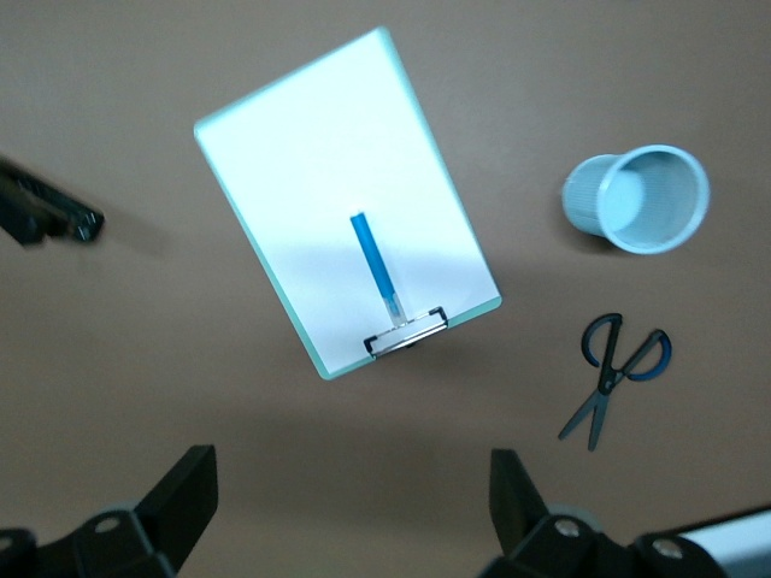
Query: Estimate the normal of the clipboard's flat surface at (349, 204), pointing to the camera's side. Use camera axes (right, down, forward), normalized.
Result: [-0.06, 0.20, -0.98]
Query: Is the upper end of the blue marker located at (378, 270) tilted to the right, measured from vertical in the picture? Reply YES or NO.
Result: NO
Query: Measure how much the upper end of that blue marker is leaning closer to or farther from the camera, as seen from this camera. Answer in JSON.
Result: {"direction": "closer", "degrees": 12}
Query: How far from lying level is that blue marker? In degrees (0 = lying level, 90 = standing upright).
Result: 4°
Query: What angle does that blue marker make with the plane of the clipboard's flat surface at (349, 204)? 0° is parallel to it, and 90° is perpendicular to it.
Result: 4°
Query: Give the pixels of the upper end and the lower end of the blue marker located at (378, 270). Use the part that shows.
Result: (355, 214) and (402, 325)
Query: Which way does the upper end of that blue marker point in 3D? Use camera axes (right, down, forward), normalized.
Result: [-0.38, -0.89, -0.24]
